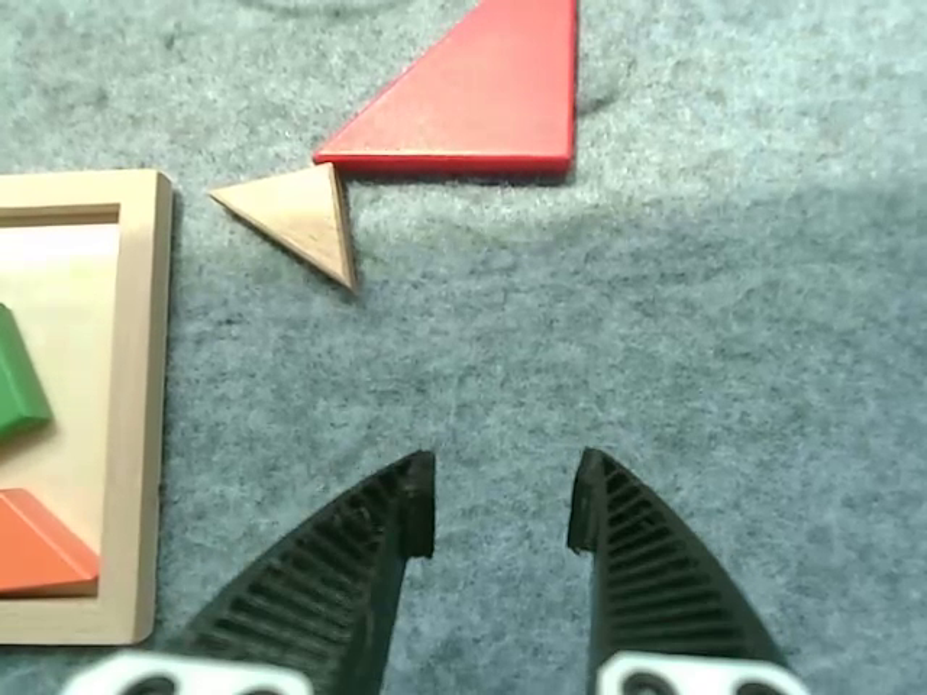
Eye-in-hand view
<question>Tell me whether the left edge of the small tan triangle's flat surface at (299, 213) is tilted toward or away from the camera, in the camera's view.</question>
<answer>Away from the camera</answer>
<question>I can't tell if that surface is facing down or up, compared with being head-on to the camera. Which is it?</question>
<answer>Up</answer>
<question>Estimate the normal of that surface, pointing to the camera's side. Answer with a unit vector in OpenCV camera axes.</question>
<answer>(-0.13, -0.18, -0.98)</answer>
